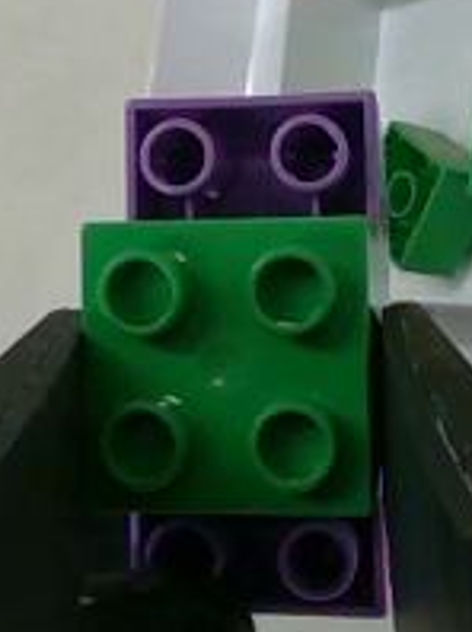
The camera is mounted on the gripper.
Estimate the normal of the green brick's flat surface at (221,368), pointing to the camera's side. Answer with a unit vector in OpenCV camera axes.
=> x=-0.10, y=0.09, z=-0.99
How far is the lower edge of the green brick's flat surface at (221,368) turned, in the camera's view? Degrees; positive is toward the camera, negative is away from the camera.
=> -7
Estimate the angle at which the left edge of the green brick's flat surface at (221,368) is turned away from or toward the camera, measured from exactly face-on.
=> Away from the camera by 6 degrees.
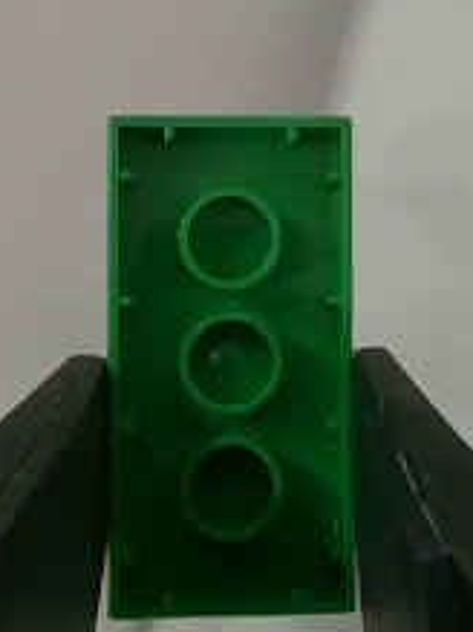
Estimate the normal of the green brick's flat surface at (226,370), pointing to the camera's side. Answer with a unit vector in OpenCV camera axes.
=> x=0.00, y=-0.05, z=-1.00
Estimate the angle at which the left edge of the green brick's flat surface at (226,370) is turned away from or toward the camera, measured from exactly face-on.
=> Away from the camera by 1 degree.
